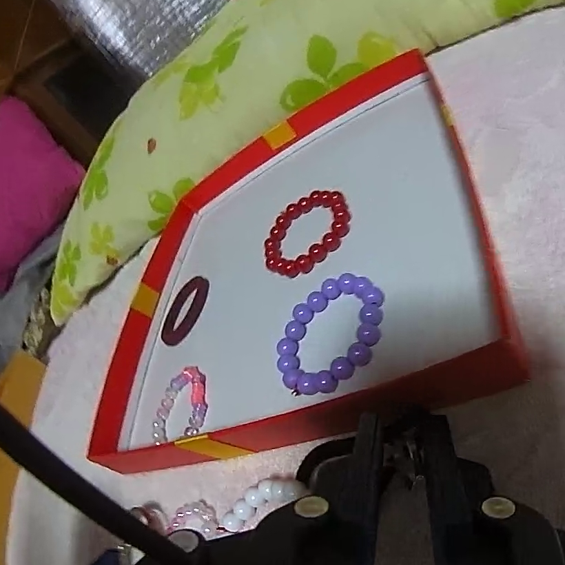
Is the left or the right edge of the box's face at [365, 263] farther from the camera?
Left.
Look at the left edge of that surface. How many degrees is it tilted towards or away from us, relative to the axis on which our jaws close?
28 deg away.
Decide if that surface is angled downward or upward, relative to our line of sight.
Up.
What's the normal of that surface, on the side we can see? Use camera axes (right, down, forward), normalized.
(-0.64, -0.55, -0.53)
